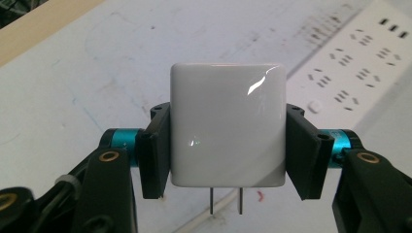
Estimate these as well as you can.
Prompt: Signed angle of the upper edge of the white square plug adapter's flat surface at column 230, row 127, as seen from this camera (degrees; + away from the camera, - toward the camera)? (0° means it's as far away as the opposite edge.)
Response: -3

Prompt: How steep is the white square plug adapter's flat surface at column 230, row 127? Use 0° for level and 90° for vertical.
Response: 19 deg.

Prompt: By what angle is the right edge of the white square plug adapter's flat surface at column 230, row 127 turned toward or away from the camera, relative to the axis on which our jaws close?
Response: 1 deg toward the camera.

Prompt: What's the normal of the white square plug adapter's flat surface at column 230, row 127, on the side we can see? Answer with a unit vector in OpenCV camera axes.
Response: (-0.03, 0.01, -1.00)

